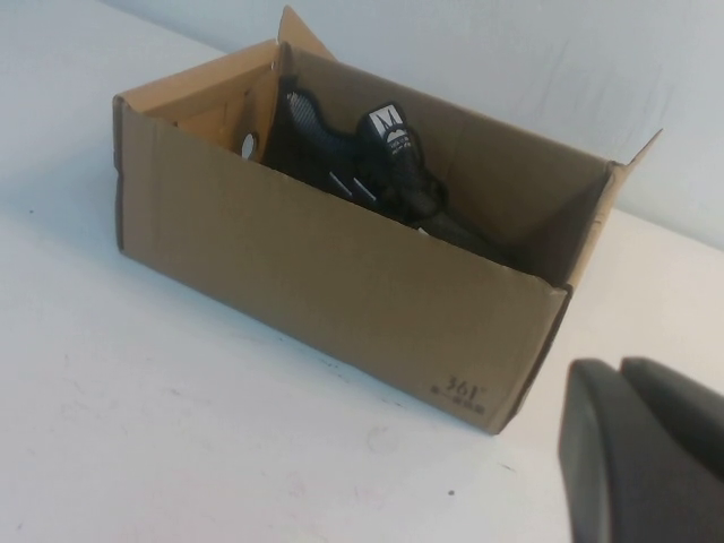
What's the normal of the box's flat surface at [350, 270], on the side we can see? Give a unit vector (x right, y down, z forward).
(-0.45, 0.48, -0.75)
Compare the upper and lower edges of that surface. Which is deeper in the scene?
lower
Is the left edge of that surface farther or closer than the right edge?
farther
